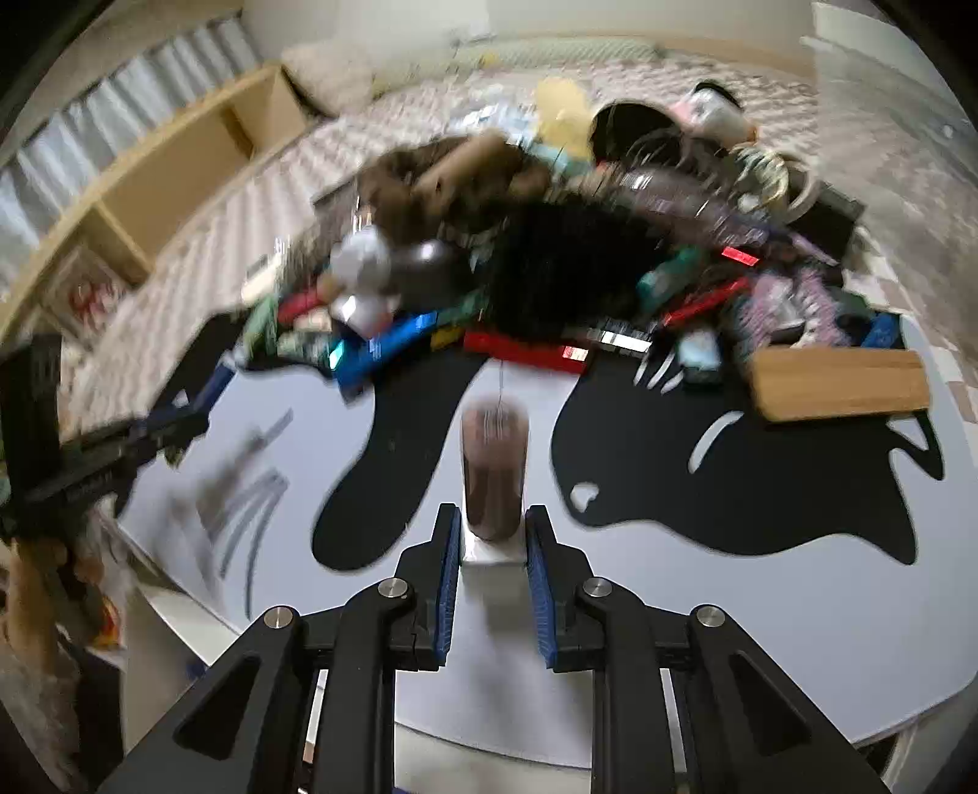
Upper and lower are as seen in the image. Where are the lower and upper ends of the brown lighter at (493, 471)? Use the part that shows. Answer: (493, 543) and (494, 399)
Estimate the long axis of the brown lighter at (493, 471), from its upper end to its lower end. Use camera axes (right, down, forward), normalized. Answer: x=0.00, y=0.88, z=0.47
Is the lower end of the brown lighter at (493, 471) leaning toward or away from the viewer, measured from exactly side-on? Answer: away
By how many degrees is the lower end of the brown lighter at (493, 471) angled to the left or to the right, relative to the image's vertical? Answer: 0°
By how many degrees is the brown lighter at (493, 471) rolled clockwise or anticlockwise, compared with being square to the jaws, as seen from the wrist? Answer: 0°
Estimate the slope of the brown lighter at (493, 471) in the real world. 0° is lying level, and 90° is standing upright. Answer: 59°
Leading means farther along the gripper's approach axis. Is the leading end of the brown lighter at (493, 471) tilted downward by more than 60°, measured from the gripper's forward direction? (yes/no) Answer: yes
